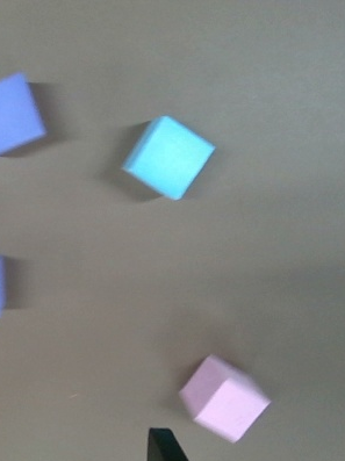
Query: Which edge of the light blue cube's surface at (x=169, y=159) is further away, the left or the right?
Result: right
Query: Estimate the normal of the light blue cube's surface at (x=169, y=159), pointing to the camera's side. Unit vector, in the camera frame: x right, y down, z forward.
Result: (0.23, 0.15, -0.96)
